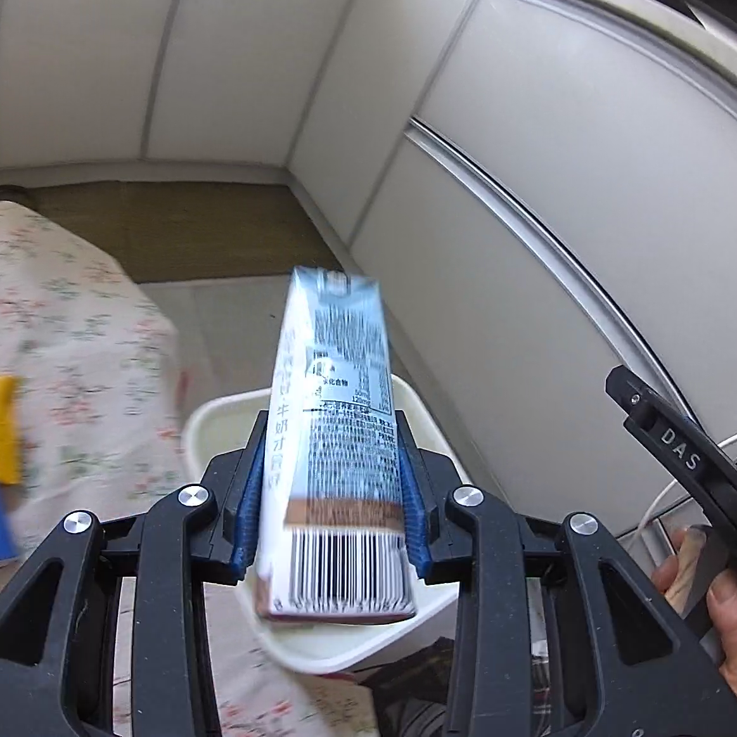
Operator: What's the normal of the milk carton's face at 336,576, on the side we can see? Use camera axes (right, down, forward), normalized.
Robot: [0.19, -0.72, -0.67]
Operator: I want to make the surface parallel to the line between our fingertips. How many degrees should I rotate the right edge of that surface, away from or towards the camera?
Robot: Turn it towards the camera by 7°
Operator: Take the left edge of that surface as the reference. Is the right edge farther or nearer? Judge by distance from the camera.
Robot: Farther
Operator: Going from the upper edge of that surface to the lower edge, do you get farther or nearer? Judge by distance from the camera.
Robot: Nearer
